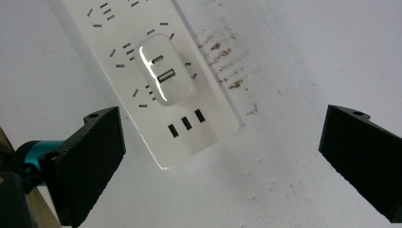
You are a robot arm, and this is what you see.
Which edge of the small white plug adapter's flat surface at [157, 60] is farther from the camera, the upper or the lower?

The upper edge.

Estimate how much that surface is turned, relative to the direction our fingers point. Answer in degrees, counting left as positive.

-2

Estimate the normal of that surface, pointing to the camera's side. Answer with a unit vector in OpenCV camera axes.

[0.05, -0.10, -0.99]

